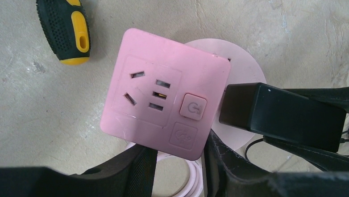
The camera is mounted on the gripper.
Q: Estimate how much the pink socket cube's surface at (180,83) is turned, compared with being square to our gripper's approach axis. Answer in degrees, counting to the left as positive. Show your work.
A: Normal (right, down, forward): [-0.09, 0.13, -0.99]
Fingers: [0.06, -0.74, 0.67]
Result: 1
